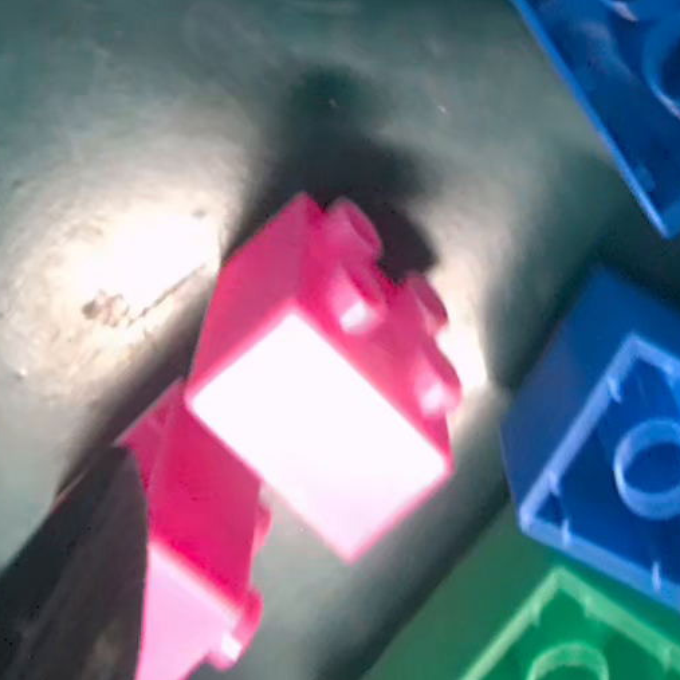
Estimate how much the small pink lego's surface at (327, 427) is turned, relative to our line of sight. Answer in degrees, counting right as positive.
-3

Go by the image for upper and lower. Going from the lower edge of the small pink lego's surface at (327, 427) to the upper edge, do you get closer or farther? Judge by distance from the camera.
Closer

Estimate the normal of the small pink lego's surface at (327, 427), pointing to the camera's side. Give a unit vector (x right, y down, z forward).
x=-0.03, y=0.61, z=-0.80

